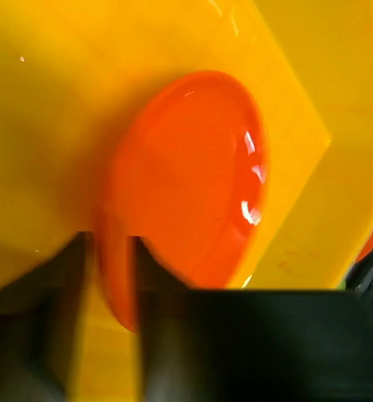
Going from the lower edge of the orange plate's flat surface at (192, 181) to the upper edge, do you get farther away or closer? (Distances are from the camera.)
Closer
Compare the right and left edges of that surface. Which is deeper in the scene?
The right edge
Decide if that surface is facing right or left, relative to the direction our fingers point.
Right
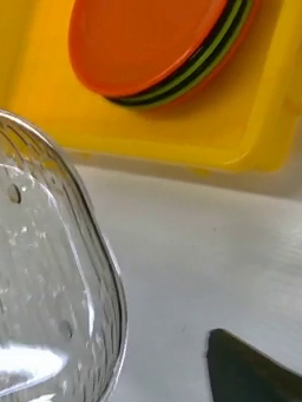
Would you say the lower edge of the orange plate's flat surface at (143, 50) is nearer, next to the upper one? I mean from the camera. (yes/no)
Yes
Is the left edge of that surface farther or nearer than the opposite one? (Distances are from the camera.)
Farther
